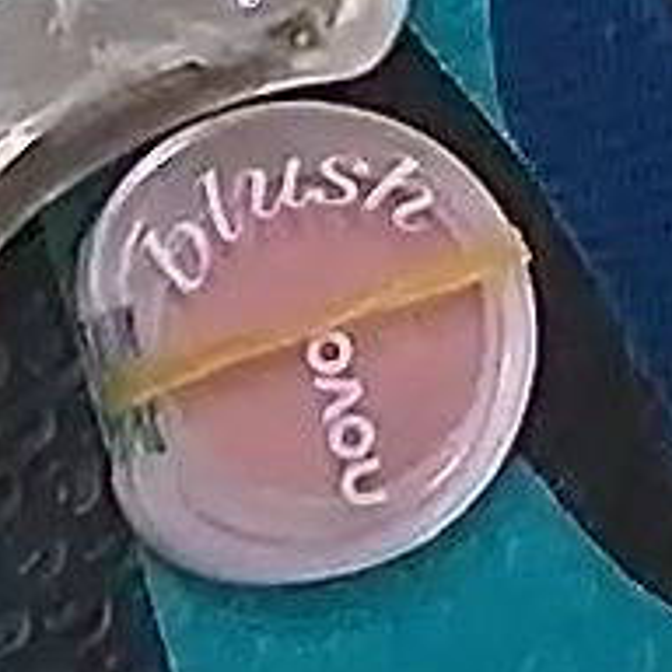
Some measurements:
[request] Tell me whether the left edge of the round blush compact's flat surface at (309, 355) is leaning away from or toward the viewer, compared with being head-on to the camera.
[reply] toward the viewer
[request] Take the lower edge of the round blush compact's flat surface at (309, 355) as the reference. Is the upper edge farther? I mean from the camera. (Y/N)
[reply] Y
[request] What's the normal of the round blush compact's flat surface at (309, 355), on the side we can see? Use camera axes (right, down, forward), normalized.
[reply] x=0.32, y=-0.16, z=-0.94
